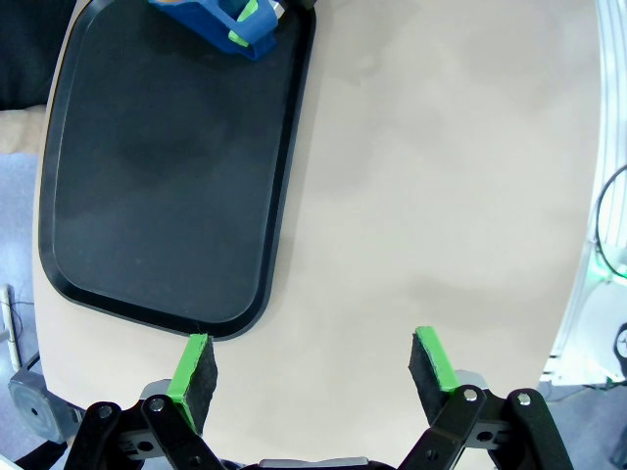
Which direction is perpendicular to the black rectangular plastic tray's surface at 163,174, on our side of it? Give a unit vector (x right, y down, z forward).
x=-0.05, y=0.13, z=-0.99

